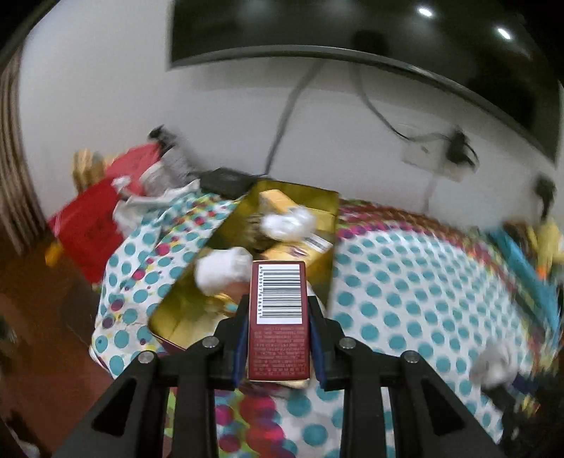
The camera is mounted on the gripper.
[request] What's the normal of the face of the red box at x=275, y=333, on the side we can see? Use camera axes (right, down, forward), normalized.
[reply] x=0.04, y=-0.59, z=-0.81
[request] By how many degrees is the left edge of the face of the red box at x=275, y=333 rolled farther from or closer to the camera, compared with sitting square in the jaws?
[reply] 0°
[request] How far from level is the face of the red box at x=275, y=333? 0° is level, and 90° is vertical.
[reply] 18°
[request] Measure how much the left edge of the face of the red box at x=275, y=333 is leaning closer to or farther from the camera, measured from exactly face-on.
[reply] 1° closer
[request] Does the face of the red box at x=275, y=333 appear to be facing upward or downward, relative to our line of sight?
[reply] up
